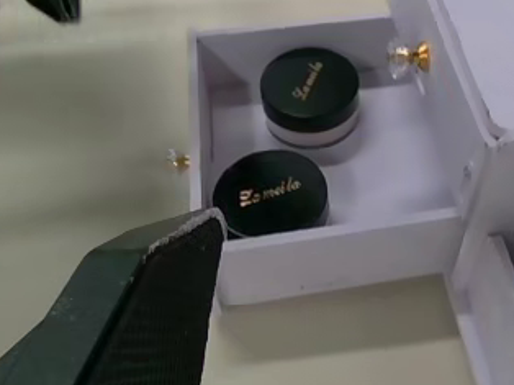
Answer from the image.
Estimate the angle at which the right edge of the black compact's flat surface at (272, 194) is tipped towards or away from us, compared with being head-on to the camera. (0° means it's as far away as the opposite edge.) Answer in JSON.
{"direction": "towards", "degrees": 5}
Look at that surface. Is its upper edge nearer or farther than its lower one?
farther
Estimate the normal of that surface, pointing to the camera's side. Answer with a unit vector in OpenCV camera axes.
[-0.09, -0.59, -0.80]
